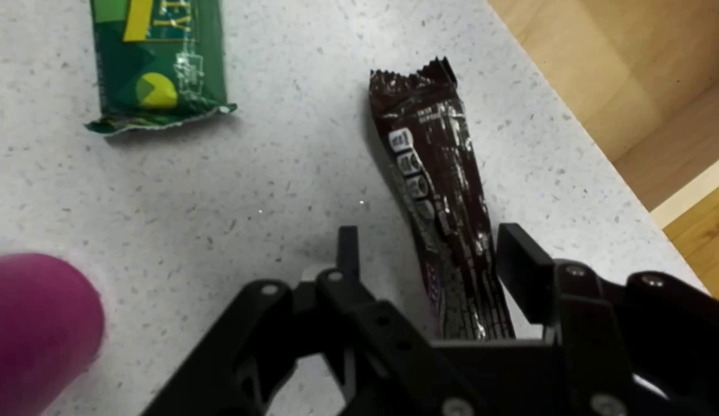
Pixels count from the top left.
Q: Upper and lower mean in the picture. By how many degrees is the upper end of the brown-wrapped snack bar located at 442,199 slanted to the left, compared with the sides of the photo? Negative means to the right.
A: 14
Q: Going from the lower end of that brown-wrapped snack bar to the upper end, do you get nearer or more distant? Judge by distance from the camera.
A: Nearer
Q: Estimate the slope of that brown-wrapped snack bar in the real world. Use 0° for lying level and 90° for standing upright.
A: 1°
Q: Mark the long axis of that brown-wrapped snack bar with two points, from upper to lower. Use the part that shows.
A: 407,60 and 478,343
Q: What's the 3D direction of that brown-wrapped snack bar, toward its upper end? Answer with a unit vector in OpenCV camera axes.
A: x=-0.26, y=-0.96, z=-0.13
